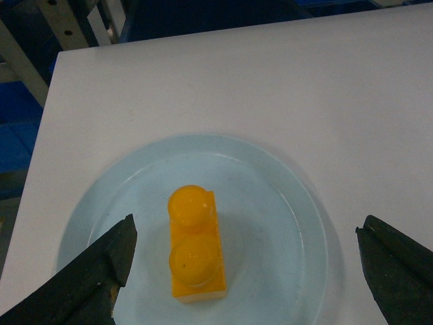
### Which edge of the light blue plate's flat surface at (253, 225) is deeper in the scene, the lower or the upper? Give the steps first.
Normal (right, down, forward): (-0.05, -0.56, -0.82)
Result: upper

